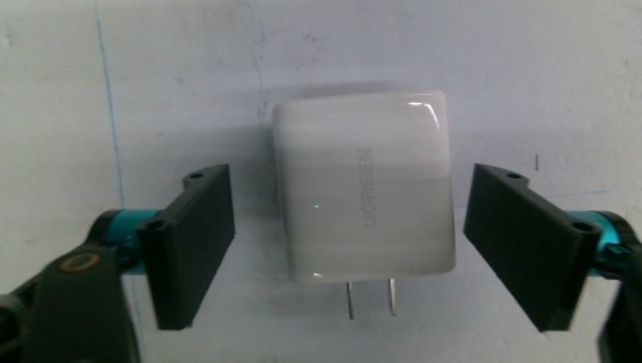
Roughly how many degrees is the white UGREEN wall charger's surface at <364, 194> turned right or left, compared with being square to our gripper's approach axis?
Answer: 2 degrees left
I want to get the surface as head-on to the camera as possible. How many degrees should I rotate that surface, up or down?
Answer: Turn it 5 degrees up
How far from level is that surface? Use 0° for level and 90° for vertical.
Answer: 2 degrees
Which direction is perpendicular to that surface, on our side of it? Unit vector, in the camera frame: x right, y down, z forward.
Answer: (-0.03, 0.05, -1.00)
